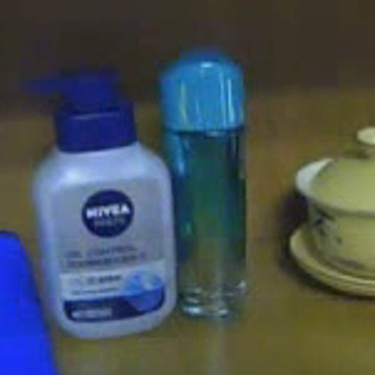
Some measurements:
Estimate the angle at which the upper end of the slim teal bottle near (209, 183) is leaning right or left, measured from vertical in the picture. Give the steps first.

Ends: upper (198, 48); lower (211, 318)
Result: 3° left.

